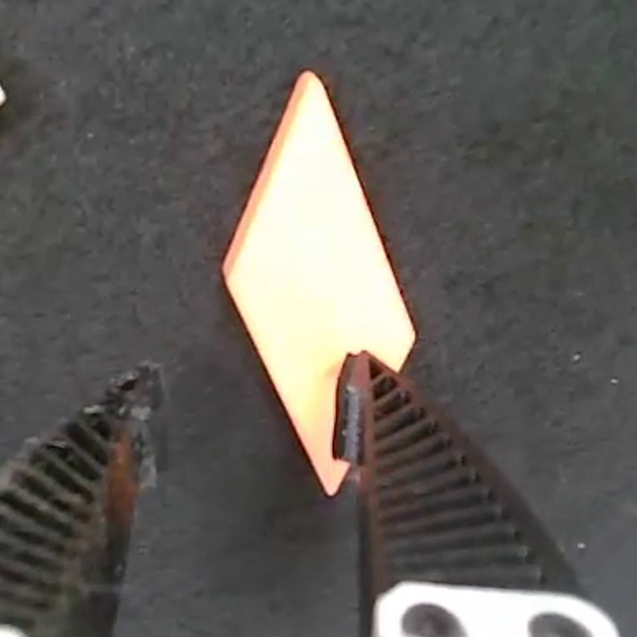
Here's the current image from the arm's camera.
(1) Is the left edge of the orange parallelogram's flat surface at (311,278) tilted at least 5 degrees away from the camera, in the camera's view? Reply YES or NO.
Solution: NO
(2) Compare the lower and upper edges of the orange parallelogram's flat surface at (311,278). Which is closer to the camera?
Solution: the upper edge
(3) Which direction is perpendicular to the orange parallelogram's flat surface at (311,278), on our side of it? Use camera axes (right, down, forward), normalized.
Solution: x=0.33, y=0.39, z=-0.86
